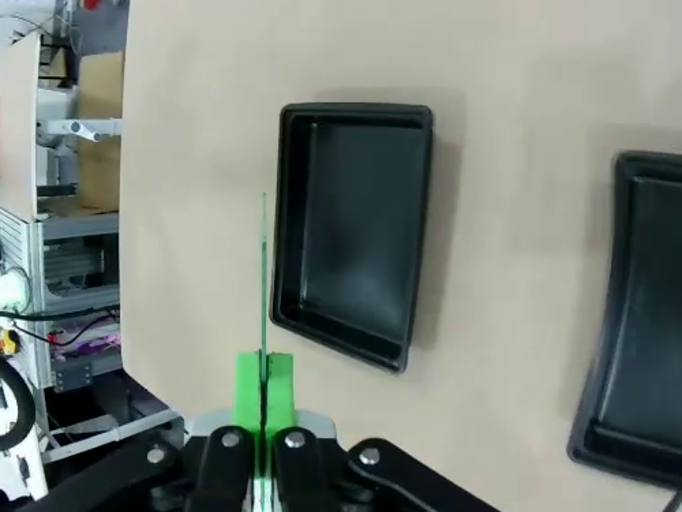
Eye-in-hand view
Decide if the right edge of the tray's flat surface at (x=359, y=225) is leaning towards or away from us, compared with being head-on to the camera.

Towards us

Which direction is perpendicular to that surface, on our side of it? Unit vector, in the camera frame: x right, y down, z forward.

x=-0.59, y=0.13, z=-0.80

